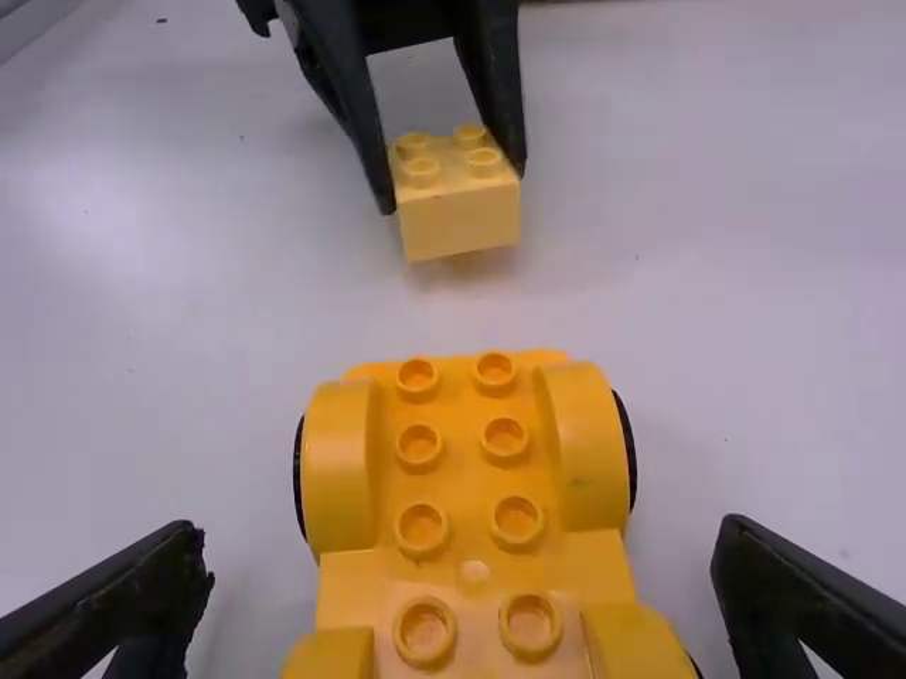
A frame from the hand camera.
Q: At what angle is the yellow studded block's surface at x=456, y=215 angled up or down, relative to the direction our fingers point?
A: 20° down
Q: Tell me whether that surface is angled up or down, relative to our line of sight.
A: down
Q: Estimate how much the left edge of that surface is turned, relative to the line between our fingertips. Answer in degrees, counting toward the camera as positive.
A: 10
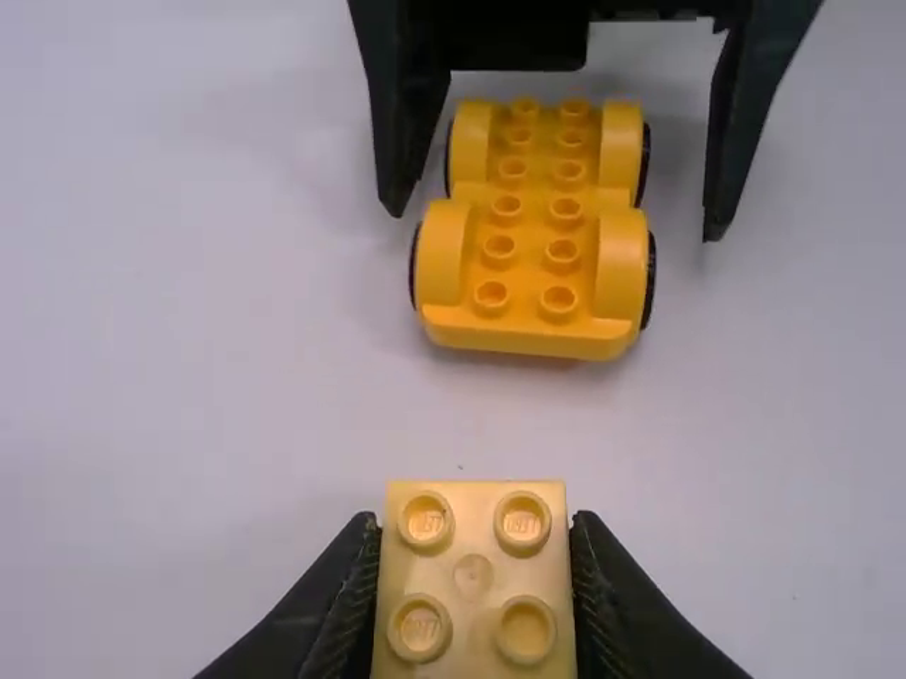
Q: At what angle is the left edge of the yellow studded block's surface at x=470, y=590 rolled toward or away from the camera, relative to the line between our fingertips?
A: 3° away
